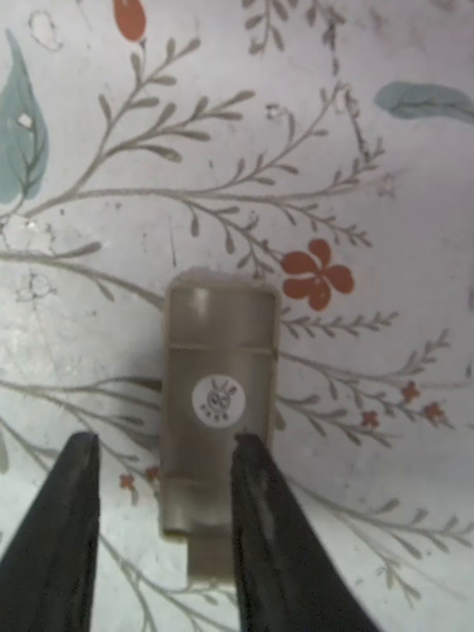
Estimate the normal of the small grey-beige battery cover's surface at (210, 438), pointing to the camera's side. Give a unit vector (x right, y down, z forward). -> (0.19, 0.29, -0.94)
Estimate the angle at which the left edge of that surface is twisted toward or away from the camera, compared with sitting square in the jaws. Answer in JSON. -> {"direction": "toward", "degrees": 2}
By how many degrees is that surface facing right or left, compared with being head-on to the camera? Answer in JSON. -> {"direction": "right", "degrees": 9}
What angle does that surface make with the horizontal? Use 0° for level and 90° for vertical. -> 8°
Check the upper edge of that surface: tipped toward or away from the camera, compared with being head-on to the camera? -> toward
